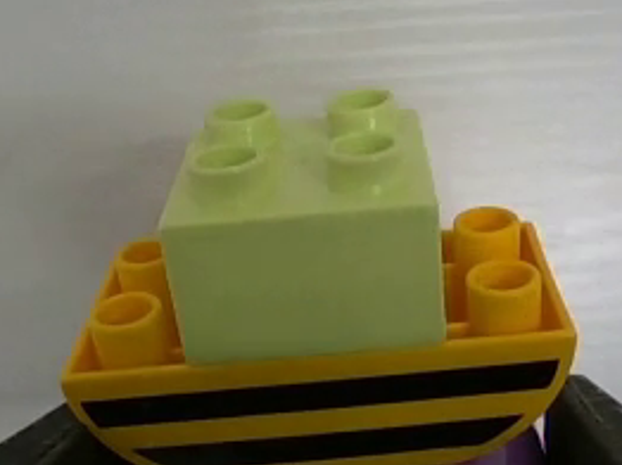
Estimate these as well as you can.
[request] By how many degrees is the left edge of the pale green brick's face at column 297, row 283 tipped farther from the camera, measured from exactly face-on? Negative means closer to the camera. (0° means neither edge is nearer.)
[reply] 7
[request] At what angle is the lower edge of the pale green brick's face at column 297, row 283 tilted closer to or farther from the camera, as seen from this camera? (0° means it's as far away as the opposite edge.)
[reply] 32 degrees farther
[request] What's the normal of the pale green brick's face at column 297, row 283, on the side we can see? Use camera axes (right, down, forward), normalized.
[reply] (-0.09, 0.49, -0.87)
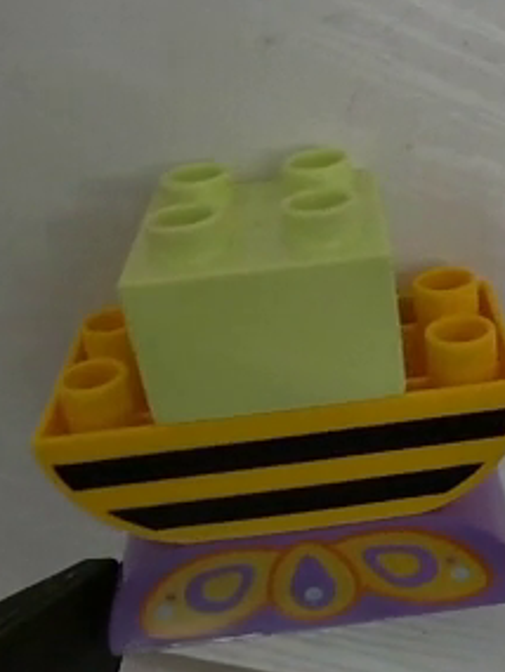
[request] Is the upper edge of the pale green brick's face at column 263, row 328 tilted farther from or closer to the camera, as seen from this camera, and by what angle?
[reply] 23 degrees closer
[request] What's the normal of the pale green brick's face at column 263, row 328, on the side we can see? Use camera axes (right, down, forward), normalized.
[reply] (-0.04, 0.40, -0.91)
